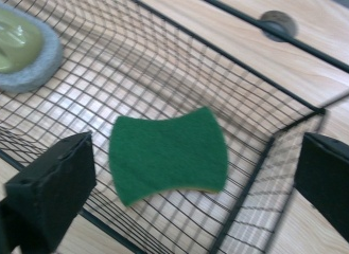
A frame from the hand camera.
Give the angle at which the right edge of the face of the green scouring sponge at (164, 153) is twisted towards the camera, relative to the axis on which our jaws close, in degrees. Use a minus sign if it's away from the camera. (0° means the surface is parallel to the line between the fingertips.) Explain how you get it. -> Normal (right, down, forward): x=0.07, y=-0.24, z=-0.97
Line between the fingertips: x=1.00, y=0.01, z=0.00
Result: -4
